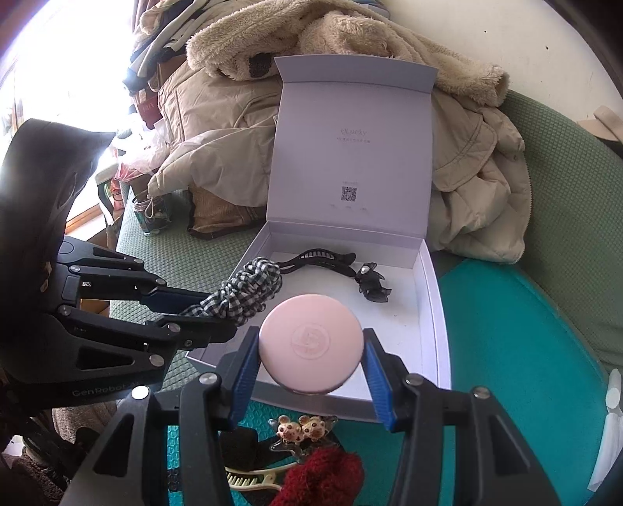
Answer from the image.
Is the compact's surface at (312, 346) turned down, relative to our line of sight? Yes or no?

no

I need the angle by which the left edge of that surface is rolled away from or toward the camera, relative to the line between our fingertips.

away by 4 degrees

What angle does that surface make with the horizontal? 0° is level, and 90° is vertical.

12 degrees

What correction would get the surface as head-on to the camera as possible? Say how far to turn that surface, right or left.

turn it right by 3 degrees

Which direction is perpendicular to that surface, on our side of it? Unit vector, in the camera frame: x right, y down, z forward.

x=-0.06, y=-0.62, z=-0.78

